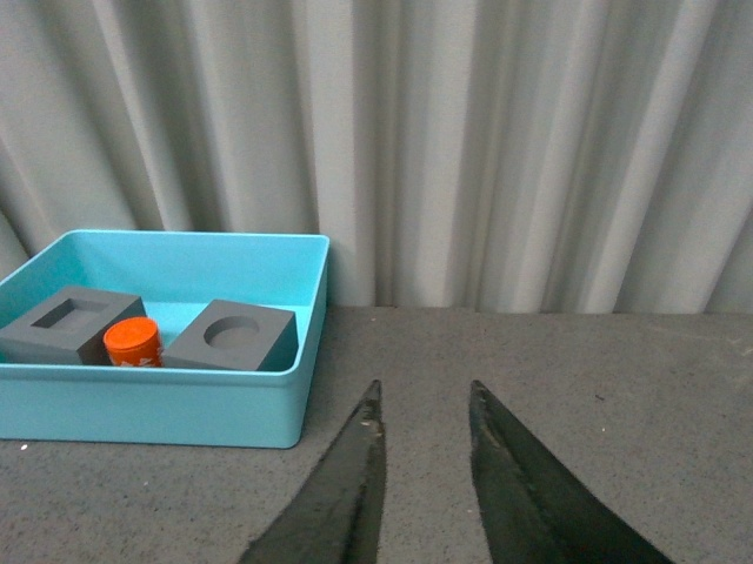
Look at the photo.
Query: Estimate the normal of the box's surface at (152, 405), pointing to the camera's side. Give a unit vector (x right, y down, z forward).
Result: x=-0.03, y=0.59, z=-0.80
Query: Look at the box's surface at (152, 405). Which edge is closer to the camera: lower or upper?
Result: the upper edge
